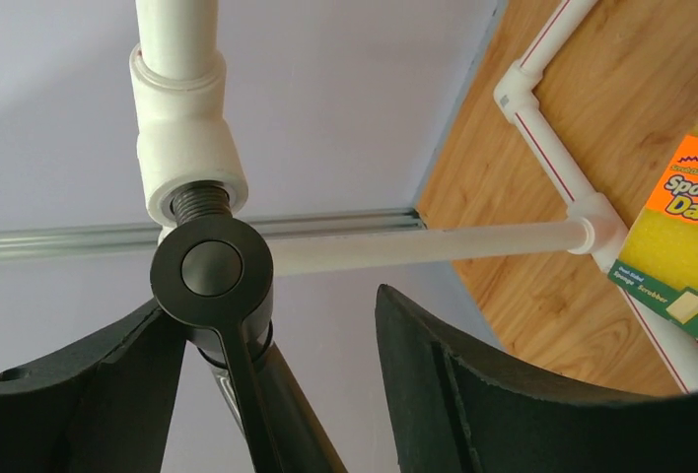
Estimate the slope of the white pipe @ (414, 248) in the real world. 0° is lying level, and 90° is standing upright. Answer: 89 deg
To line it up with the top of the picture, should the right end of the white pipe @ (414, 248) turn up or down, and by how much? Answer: Turn it 5 deg down
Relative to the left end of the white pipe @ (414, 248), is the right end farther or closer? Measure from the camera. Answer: Farther
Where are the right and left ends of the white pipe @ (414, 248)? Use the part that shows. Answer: (588, 233) and (269, 260)
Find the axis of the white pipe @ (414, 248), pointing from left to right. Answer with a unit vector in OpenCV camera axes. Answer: x=0.92, y=-0.07, z=0.39
